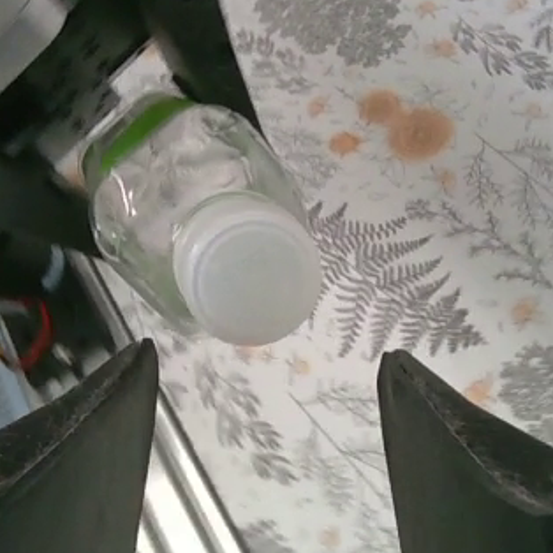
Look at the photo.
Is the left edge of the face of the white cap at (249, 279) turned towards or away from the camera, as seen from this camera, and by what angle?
10 degrees towards
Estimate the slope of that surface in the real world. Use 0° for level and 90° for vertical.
48 degrees
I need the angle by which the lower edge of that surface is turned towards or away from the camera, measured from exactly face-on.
11 degrees away
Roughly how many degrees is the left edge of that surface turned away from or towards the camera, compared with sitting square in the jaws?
12 degrees towards
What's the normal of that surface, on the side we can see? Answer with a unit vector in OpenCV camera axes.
[0.20, 0.19, -0.96]
